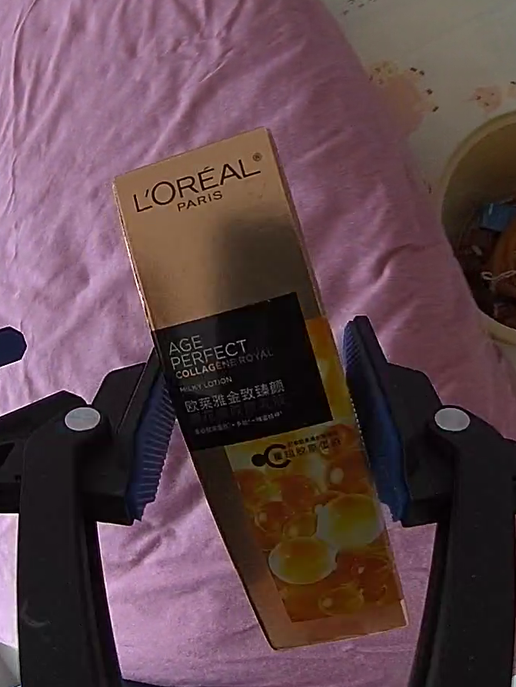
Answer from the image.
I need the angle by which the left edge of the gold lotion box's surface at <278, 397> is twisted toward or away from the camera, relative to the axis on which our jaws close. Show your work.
Normal (right, down, forward): [-0.10, 0.16, -0.98]
Line between the fingertips: [1.00, 0.00, -0.01]
Result: away by 5°
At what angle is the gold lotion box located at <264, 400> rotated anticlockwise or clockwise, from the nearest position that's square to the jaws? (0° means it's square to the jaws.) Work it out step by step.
Ends: upper <193, 146>; lower <344, 645>
Axis, lower to upper (right, down, forward): [-0.27, -0.95, -0.13]
Fingers: [0.01, -0.51, 0.86]
Result: anticlockwise by 17°
